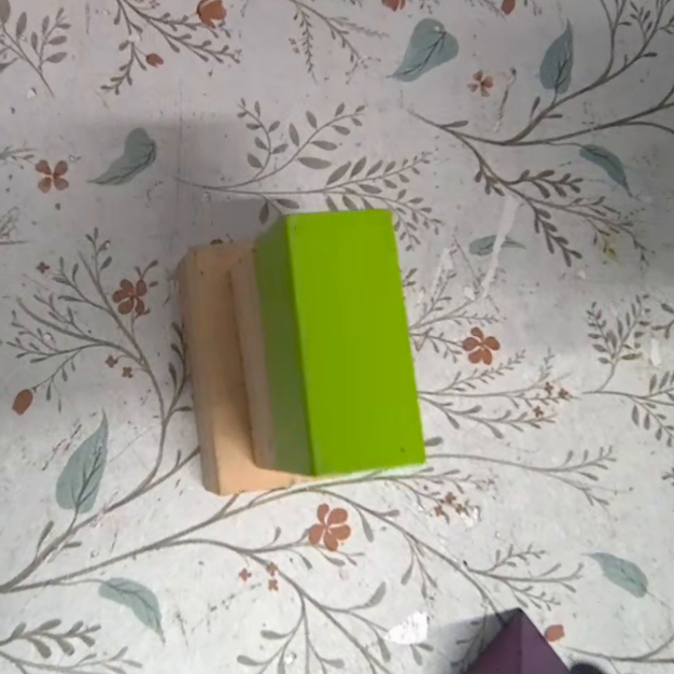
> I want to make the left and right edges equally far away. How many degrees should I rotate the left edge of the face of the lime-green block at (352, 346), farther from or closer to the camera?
turn it farther from the camera by 21 degrees
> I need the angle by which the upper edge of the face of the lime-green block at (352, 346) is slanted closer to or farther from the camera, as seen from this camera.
farther by 7 degrees
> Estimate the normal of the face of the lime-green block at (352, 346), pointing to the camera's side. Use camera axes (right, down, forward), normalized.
x=0.34, y=-0.13, z=-0.93
